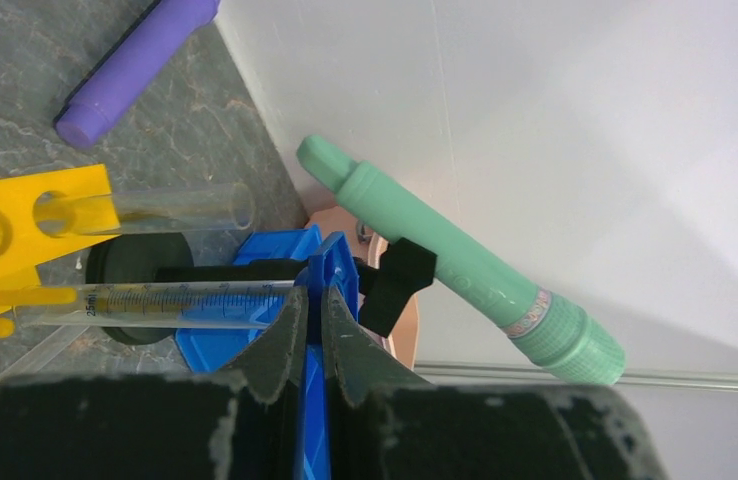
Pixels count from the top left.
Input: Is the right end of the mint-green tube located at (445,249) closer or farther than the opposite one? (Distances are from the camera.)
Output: Farther.
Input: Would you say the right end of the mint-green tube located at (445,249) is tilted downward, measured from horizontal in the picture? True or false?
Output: True.
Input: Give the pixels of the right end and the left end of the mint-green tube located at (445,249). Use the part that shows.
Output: (615,380) and (303,141)
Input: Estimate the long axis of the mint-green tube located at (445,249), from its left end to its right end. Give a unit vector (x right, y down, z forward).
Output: (0.79, 0.61, 0.08)
